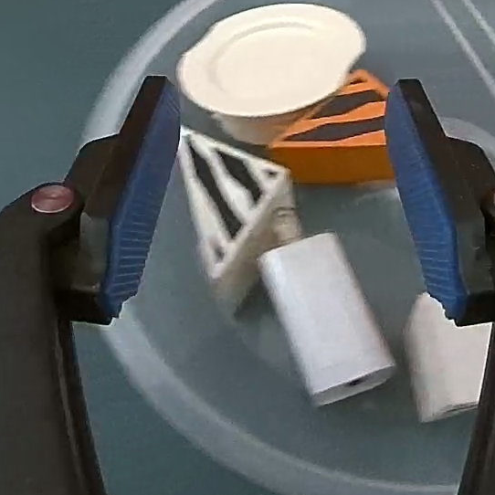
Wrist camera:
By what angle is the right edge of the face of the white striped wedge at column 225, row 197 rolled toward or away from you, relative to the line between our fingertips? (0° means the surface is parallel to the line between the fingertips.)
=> 6° toward.
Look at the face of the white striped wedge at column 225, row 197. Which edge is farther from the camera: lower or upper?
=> Upper.
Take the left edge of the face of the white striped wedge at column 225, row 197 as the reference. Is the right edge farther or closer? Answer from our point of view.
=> Closer.
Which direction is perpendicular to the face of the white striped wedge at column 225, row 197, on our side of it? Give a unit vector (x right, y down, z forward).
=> [-0.13, -0.42, -0.90]
